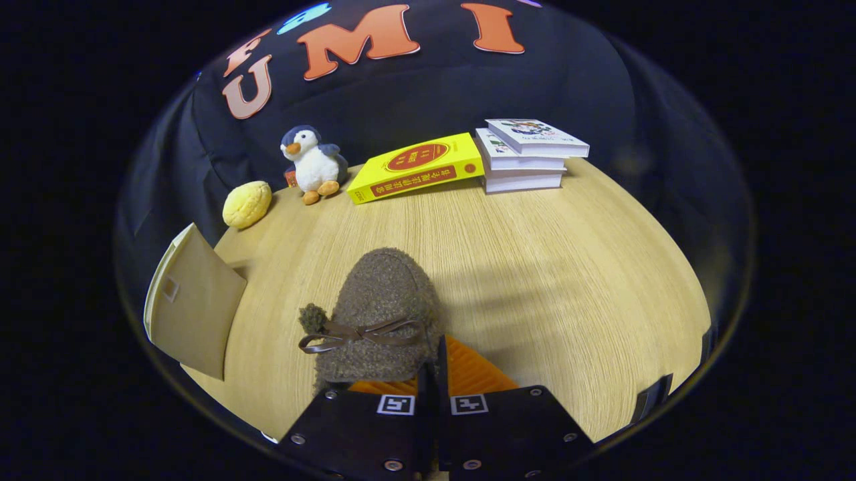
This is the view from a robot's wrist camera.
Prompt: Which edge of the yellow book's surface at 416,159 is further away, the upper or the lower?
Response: the upper edge

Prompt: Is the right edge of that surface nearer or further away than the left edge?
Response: nearer

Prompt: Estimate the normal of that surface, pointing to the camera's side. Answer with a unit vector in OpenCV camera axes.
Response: [-0.32, -0.65, -0.69]

